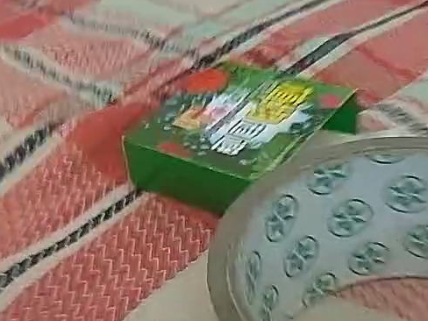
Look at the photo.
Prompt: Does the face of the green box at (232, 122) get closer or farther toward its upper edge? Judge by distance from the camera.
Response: Farther

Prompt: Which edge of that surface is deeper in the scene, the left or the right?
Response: The left edge

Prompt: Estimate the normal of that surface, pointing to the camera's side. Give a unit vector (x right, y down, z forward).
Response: [-0.16, -0.79, -0.59]

